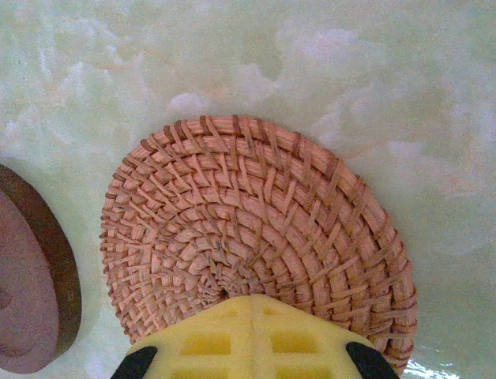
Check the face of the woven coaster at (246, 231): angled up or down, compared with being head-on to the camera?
Down.

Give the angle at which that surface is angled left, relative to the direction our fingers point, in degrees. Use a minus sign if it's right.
23

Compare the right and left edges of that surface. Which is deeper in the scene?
The left edge.

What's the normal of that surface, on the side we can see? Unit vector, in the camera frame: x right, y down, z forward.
x=-0.38, y=0.19, z=-0.91

